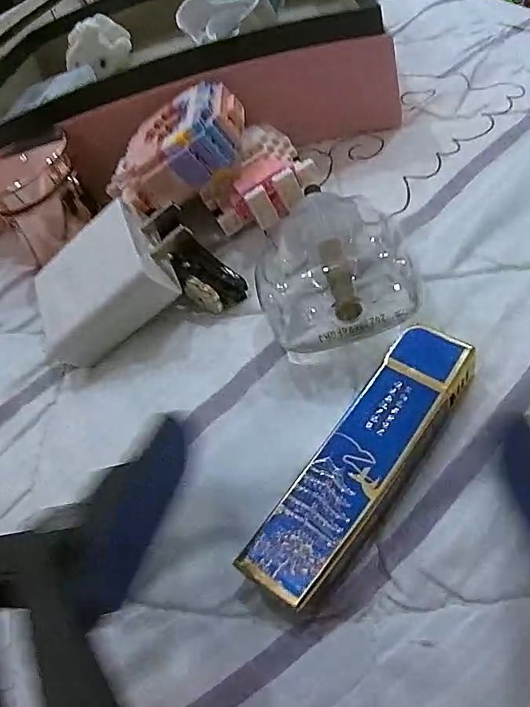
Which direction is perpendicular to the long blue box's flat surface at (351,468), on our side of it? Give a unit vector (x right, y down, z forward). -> [-0.28, -0.50, -0.82]
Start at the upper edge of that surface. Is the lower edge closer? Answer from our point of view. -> Yep.
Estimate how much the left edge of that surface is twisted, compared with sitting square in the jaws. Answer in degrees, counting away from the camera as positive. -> 9
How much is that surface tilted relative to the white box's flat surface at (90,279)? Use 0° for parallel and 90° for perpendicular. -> 20 degrees.
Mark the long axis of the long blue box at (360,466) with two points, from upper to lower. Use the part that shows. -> (447,329) and (268,596)
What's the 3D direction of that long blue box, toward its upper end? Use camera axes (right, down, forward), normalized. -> [0.60, -0.75, 0.26]
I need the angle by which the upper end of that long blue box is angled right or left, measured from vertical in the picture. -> Right by 34 degrees.
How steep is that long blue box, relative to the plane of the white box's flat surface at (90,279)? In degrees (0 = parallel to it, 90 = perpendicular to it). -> 20 degrees.
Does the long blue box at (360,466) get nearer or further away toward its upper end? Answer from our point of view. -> Further away.
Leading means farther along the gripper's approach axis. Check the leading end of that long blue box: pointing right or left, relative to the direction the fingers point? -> Right.
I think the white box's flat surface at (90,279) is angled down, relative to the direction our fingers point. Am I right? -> Nope.
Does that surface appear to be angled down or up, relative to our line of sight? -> Up.
